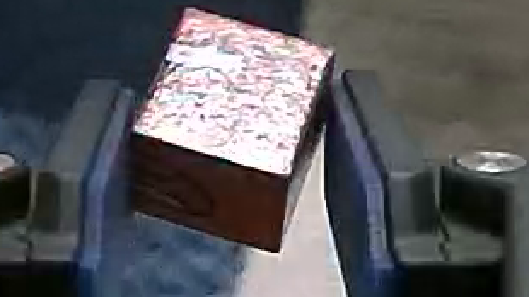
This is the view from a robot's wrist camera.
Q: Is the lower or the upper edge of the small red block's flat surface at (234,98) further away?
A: The upper edge.
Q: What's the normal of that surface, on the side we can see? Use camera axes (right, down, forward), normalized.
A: x=0.04, y=-0.61, z=-0.79
